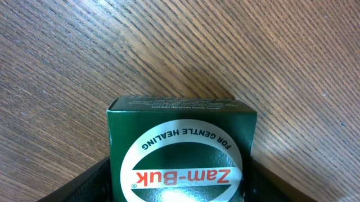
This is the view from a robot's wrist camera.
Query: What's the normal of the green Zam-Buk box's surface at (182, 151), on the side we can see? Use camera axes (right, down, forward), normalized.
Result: [0.13, 0.23, -0.96]
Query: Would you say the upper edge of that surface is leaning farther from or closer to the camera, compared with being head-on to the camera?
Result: Closer
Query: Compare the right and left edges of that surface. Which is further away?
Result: Right
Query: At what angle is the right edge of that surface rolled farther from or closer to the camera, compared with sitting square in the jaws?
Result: Farther by 8 deg
